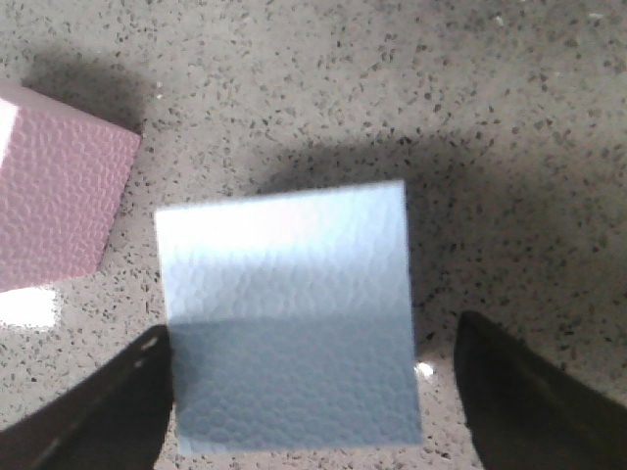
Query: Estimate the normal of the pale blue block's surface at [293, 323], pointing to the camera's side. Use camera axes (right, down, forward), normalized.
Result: x=-0.11, y=0.08, z=-0.99
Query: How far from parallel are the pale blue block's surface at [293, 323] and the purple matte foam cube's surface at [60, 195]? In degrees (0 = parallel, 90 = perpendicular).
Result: 84 degrees
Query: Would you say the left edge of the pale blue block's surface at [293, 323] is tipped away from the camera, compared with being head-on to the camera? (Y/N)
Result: Y
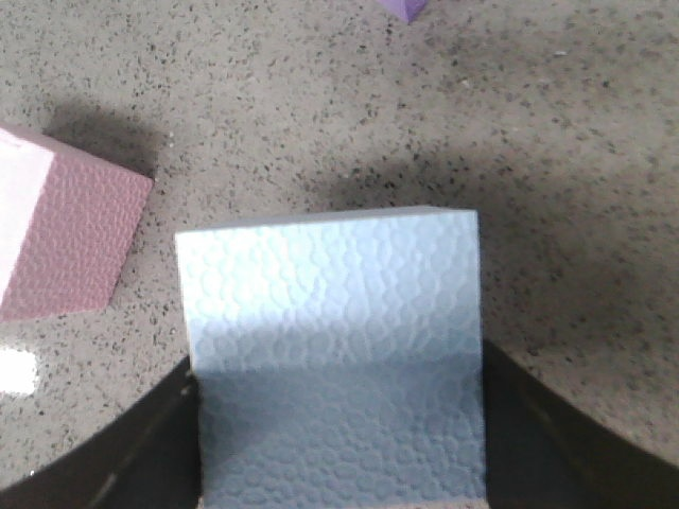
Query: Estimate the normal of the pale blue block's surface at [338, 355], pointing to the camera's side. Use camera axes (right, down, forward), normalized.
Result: x=0.01, y=0.09, z=-1.00
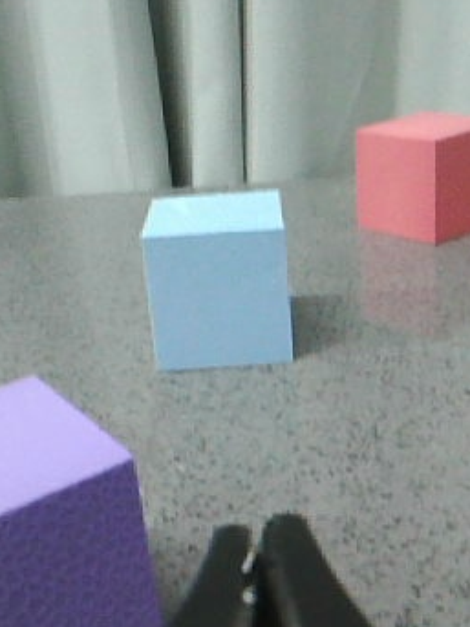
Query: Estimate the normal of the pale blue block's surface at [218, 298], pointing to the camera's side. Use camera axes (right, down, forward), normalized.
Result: x=-0.01, y=0.36, z=-0.93
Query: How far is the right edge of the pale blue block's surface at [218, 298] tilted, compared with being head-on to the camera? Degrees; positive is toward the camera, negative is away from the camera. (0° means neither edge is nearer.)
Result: 2
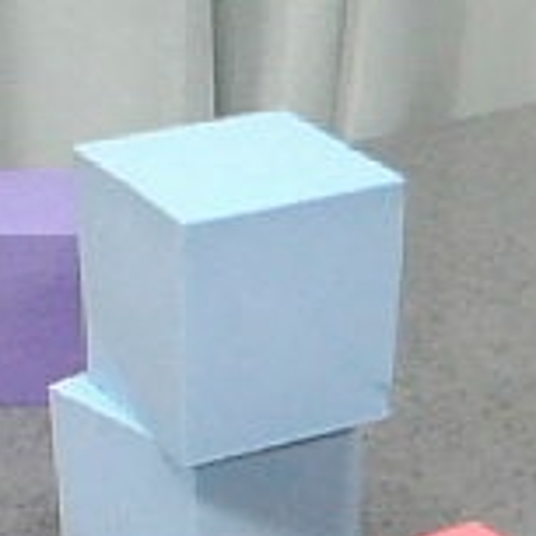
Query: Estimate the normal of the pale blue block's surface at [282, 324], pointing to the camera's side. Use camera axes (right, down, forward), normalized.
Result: x=0.49, y=0.32, z=-0.81
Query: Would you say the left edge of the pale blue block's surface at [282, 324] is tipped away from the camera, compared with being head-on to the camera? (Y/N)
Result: N
